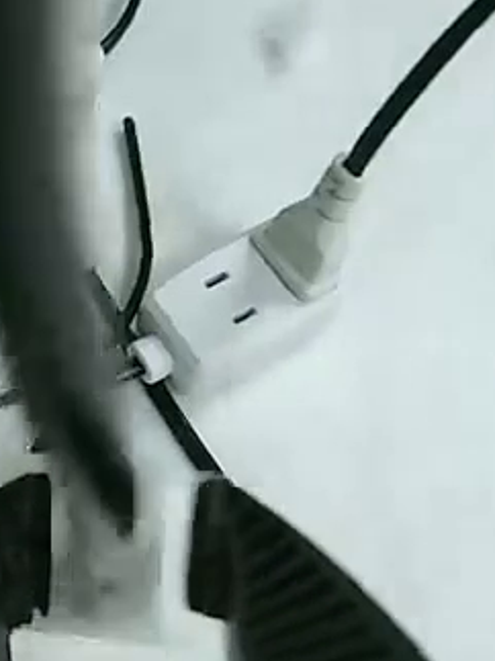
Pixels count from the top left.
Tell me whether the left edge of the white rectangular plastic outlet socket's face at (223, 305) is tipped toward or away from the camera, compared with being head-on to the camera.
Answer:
Toward.
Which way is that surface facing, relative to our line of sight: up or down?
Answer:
Up.
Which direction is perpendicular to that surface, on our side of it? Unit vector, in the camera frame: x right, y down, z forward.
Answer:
(0.21, -0.41, -0.89)
